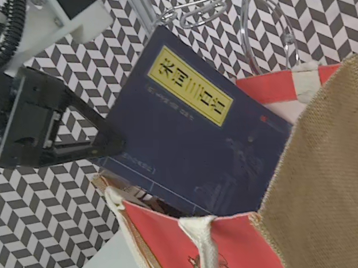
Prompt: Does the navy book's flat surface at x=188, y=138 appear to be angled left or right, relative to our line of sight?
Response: Right.

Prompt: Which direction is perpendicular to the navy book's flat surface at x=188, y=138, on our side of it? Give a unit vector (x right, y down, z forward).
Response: (0.47, 0.05, -0.88)

